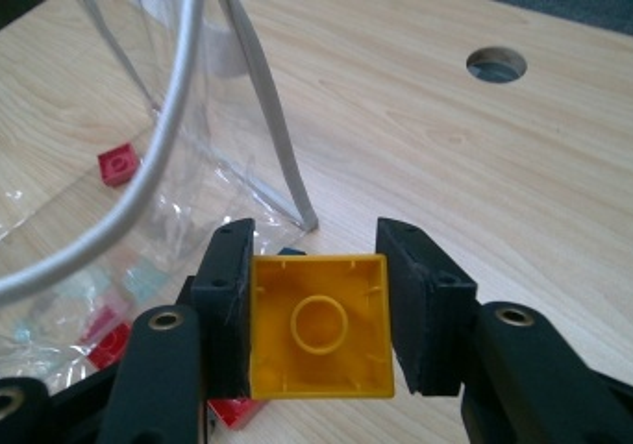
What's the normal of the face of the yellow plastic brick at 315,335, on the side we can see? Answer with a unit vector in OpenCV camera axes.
x=0.08, y=-0.22, z=-0.97
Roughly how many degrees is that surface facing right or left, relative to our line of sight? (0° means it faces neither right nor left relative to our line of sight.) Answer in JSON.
{"direction": "right", "degrees": 4}
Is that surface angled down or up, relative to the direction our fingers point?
Up
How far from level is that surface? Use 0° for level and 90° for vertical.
20°
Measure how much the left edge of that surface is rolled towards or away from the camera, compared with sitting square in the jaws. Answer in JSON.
{"direction": "away", "degrees": 1}
